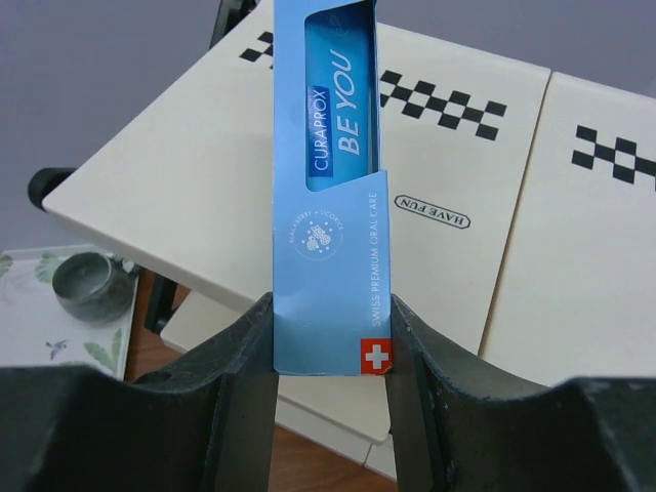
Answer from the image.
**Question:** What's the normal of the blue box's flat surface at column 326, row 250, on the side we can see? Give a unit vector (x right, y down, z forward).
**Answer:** (-0.06, -0.12, -0.99)

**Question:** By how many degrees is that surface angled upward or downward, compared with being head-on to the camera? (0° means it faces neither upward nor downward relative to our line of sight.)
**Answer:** up by 6°

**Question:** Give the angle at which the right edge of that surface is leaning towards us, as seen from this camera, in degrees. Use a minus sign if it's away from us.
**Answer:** 4

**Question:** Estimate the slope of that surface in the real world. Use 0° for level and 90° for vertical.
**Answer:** 26°

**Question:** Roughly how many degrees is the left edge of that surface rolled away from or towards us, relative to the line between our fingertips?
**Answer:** away by 2°

